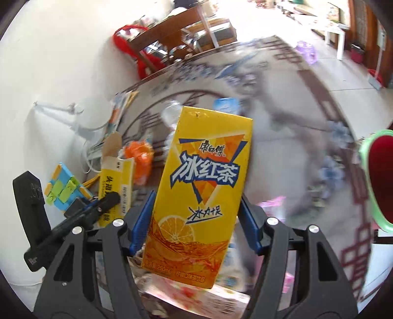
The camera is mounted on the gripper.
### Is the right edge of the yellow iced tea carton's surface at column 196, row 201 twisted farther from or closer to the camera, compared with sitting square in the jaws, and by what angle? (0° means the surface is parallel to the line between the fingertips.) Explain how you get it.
Normal (right, down, forward): x=-0.10, y=-0.22, z=-0.97
Line between the fingertips: x=1.00, y=0.00, z=0.01
Result: 7 degrees closer

